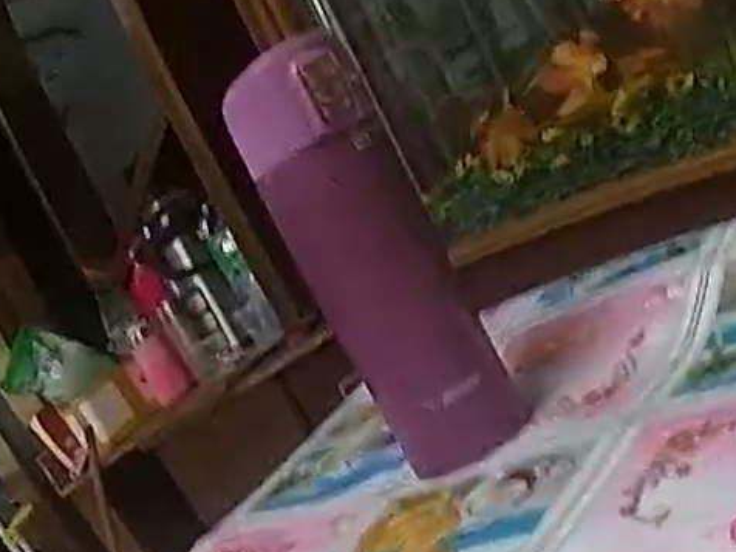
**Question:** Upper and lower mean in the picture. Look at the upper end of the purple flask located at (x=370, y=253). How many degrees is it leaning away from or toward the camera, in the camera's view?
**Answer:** 6° toward the camera

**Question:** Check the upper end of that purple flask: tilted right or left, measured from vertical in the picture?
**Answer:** Left

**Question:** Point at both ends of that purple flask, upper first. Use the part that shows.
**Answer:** (x=270, y=48) and (x=478, y=461)

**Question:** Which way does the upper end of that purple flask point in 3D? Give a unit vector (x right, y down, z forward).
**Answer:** x=-0.47, y=-0.87, z=-0.12

